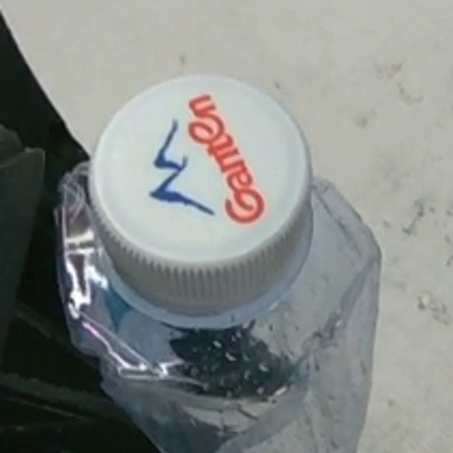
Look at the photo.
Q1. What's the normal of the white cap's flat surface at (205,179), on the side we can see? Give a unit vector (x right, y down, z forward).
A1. [-0.07, -0.37, -0.93]

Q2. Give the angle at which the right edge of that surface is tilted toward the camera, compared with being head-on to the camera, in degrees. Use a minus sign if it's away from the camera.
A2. 6

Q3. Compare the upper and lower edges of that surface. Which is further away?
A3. the upper edge

